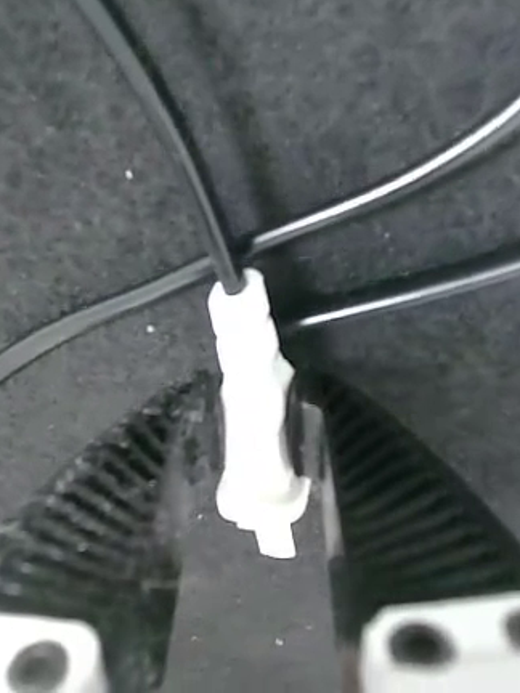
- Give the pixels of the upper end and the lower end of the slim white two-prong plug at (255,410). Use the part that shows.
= (238,269) and (272,560)
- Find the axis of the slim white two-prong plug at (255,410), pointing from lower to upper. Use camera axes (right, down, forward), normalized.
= x=-0.10, y=-0.89, z=-0.45
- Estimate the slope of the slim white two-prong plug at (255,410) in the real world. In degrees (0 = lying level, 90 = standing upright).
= 12 deg.
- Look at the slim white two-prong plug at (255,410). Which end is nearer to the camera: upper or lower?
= Upper.
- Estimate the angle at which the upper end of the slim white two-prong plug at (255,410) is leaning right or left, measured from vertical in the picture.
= 7 deg left.
